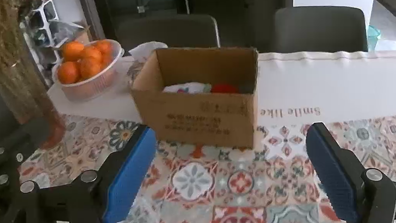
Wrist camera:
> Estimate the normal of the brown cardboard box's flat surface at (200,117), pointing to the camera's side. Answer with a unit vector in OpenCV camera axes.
(-0.23, 0.72, -0.65)
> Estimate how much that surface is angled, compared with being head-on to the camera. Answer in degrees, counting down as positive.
49
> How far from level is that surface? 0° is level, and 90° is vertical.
90 degrees
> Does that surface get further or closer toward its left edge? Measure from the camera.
further
